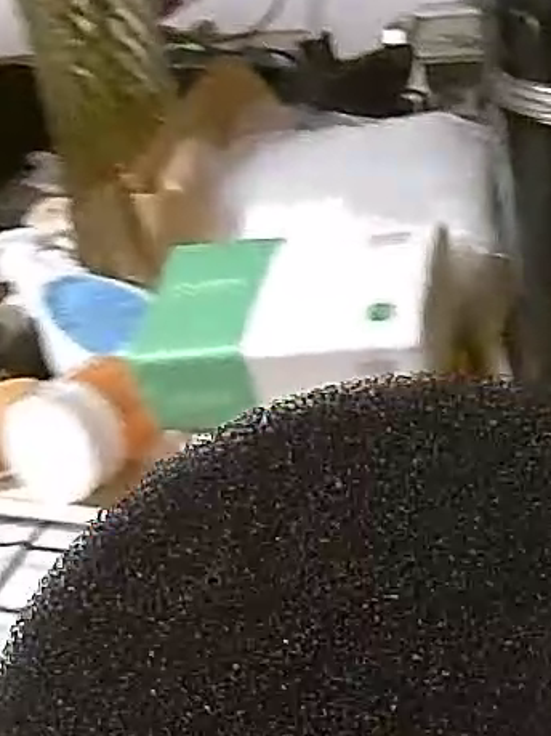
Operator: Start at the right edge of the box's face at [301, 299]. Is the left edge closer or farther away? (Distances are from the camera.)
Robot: Farther away.
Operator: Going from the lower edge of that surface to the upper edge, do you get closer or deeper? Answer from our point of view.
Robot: Deeper.
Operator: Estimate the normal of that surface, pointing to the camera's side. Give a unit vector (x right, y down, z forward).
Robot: [-0.28, -0.74, -0.61]
